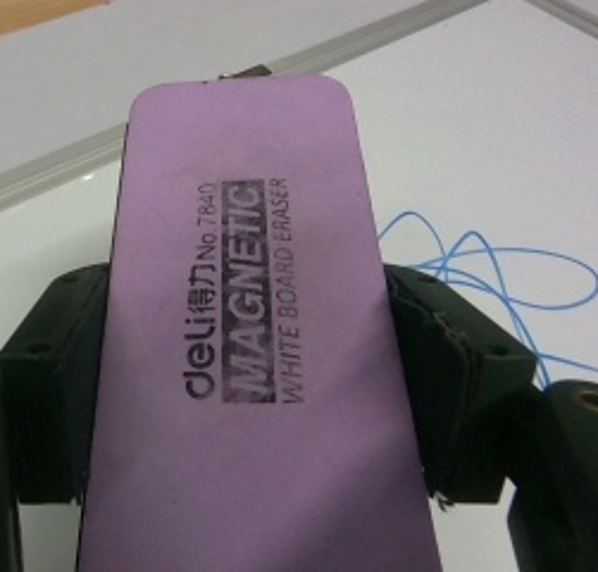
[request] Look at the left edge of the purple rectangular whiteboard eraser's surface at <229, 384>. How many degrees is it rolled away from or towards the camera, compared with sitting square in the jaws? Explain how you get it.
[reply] Normal (right, down, forward): x=0.13, y=-0.43, z=-0.89
Line between the fingertips: x=0.98, y=0.00, z=0.20
Result: 3 degrees away from the camera.
